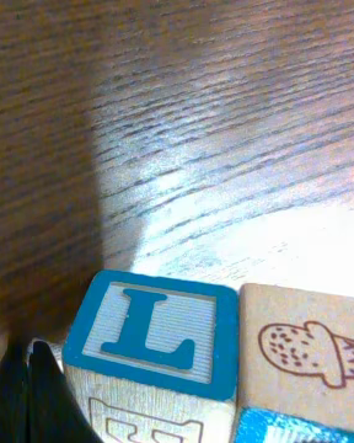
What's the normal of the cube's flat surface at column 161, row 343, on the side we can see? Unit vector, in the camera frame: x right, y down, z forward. (0.06, -0.81, -0.58)
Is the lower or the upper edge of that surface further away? The upper edge.
